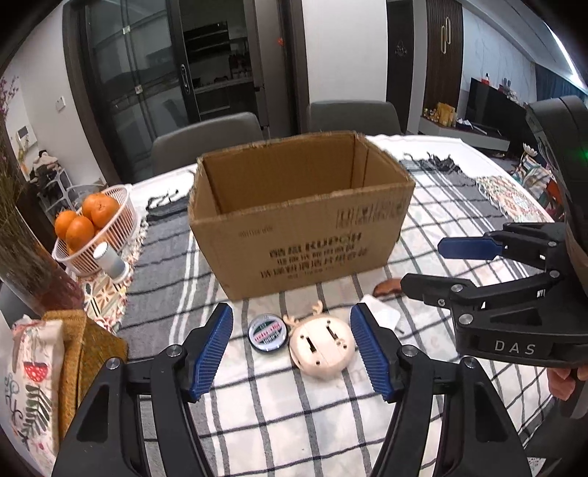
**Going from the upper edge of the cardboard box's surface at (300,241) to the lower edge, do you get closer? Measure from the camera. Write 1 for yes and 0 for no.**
0

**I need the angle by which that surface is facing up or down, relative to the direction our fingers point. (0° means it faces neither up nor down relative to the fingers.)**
down by 34°

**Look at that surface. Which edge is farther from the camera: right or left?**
right

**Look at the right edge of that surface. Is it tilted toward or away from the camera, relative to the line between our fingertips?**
away

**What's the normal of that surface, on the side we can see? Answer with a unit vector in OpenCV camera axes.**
x=0.22, y=0.72, z=-0.66

